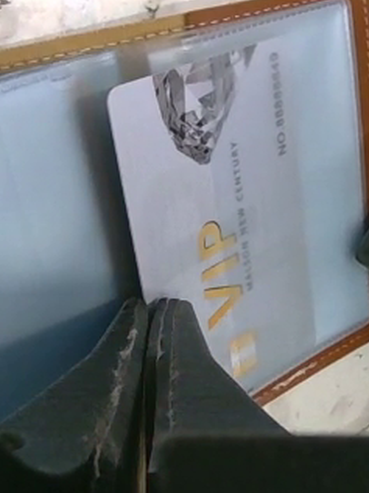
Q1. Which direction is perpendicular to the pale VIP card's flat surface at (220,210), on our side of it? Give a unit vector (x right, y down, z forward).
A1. x=0.63, y=0.21, z=-0.75

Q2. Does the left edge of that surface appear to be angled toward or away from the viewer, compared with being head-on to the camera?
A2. toward

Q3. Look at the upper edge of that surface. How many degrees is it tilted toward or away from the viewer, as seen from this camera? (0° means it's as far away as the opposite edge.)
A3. 13 degrees toward

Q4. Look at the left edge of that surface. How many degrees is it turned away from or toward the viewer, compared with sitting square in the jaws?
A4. 39 degrees toward

